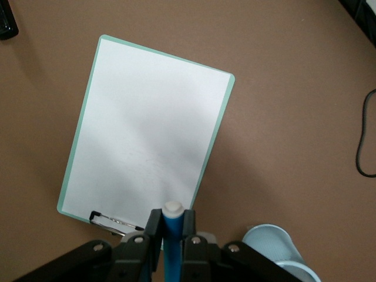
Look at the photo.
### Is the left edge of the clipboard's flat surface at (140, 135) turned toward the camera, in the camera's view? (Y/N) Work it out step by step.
Normal (right, down, forward): [-0.10, 0.10, -0.99]
Result: N

